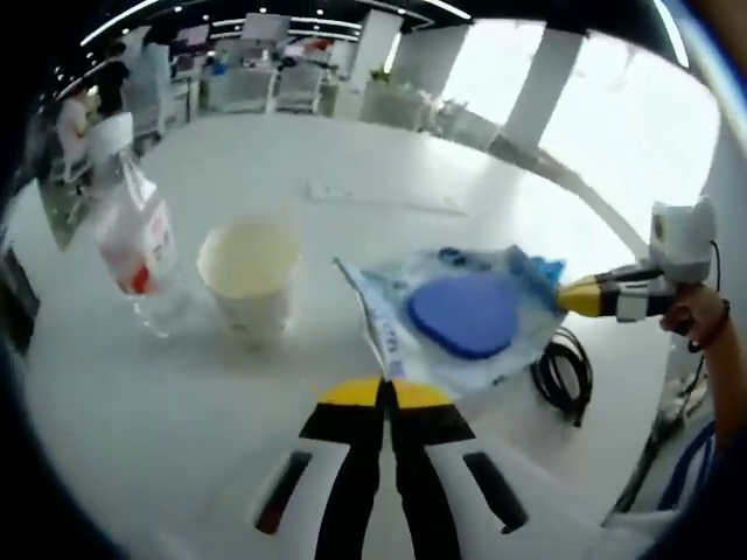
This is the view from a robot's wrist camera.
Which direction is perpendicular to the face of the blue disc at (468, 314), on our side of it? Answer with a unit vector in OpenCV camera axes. [0.21, -0.65, -0.73]
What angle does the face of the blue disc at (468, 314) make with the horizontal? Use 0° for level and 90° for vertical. 1°
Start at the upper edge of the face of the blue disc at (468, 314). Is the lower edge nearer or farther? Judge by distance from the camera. nearer
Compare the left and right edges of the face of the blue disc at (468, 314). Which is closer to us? left
